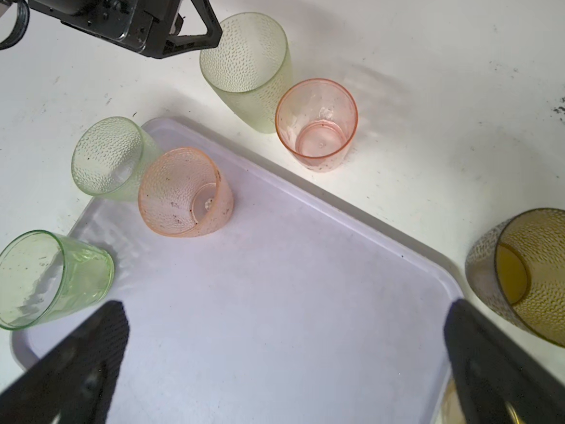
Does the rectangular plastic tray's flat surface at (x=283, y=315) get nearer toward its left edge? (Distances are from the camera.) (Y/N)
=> N
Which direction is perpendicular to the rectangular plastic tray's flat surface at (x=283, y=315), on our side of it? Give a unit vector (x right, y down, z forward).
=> (-0.18, -0.16, -0.97)
